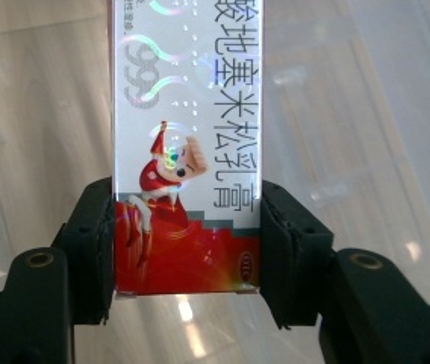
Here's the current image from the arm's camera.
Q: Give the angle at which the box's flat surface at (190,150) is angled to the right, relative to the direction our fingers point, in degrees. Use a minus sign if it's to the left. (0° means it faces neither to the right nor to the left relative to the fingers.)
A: 1
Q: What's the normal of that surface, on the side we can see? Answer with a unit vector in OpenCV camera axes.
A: [0.20, 0.02, -0.98]
